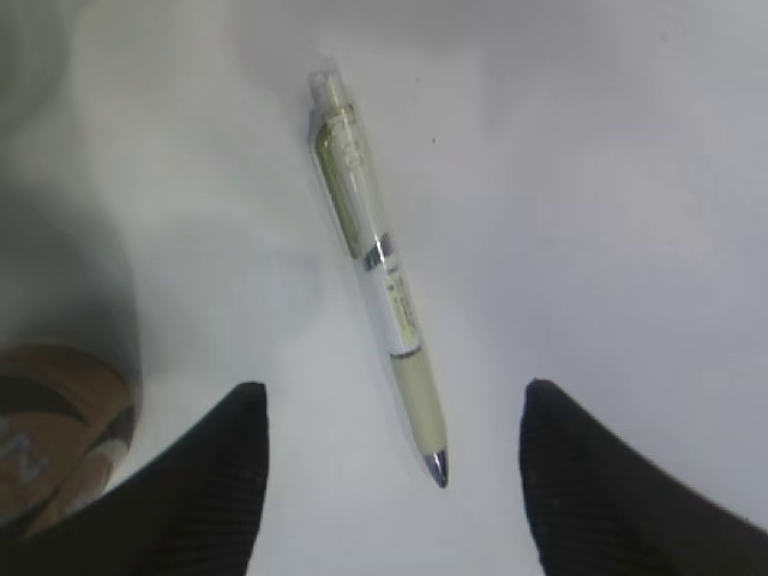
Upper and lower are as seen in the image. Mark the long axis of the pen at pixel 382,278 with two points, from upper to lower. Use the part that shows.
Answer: 314,73 and 451,485
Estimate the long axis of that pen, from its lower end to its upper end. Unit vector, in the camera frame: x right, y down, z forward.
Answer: x=-0.31, y=-0.93, z=-0.22
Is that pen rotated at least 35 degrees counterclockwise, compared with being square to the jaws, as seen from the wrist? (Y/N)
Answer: N
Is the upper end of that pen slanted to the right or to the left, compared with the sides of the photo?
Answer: to the left
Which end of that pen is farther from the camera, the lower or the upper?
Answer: the lower end
